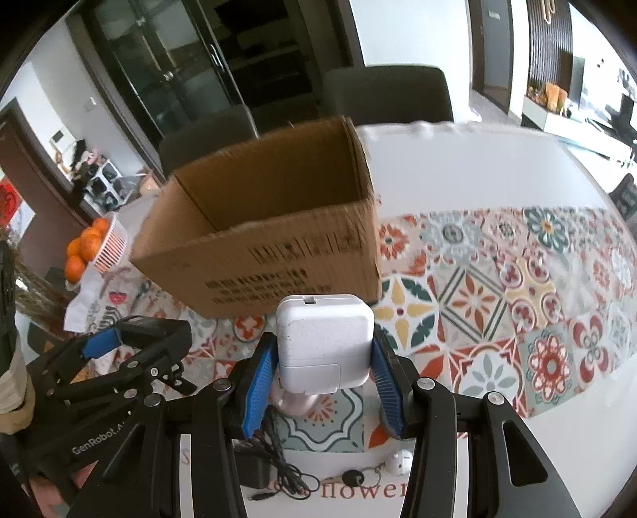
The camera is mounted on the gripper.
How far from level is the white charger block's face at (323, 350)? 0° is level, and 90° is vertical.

48°

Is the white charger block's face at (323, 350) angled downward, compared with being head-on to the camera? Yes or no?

yes

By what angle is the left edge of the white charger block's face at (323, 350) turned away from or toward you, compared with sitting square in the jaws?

toward me by 10°

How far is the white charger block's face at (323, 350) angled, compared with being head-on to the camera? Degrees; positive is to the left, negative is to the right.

-12

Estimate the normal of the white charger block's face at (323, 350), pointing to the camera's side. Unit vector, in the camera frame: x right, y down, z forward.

[0.16, 0.12, -0.98]

